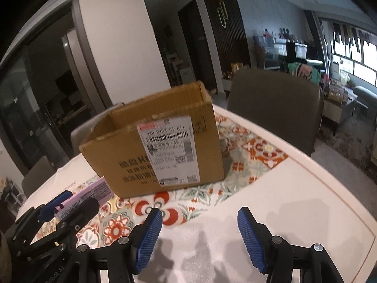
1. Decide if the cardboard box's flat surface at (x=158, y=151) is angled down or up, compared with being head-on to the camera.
down
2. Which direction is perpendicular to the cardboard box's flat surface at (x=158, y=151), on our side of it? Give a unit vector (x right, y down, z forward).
(0.02, 0.56, -0.83)
